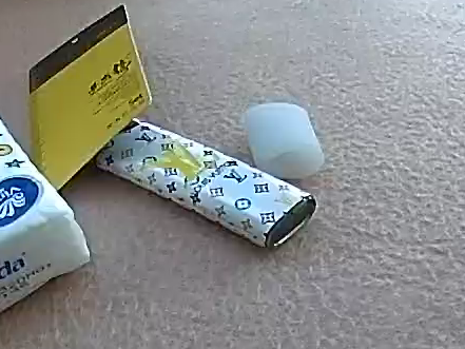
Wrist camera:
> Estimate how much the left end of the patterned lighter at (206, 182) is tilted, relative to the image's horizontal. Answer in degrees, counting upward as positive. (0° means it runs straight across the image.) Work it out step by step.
Ends: left (107, 137); right (302, 233)
Result: 26
